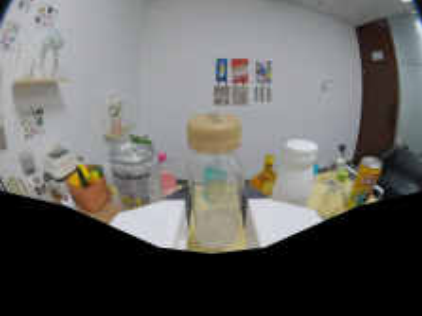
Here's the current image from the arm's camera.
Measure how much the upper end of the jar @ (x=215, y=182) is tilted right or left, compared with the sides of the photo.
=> Left by 2 degrees
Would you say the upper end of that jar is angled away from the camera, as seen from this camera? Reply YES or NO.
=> NO
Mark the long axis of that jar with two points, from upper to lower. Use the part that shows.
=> (x=212, y=114) and (x=218, y=247)
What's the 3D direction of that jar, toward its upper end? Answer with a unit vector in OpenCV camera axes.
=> x=-0.05, y=-0.90, z=-0.44
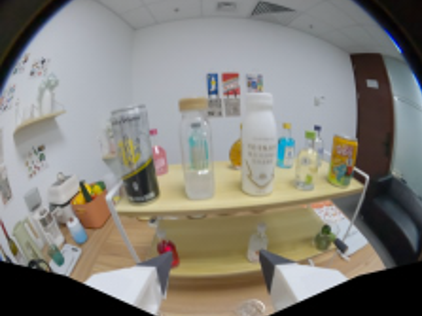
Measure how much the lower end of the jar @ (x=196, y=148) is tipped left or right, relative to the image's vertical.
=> Right by 5 degrees
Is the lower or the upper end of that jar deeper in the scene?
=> Lower
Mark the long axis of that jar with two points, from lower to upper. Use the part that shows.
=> (x=200, y=199) and (x=193, y=97)
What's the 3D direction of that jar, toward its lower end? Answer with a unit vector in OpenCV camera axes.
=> x=0.06, y=0.97, z=0.25
